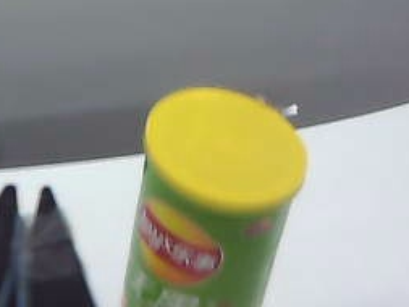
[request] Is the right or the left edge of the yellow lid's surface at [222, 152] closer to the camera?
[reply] The left edge.
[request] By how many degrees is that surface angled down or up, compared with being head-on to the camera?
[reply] Up by 48 degrees.
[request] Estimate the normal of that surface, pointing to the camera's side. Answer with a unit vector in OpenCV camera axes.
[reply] x=0.15, y=-0.73, z=-0.67
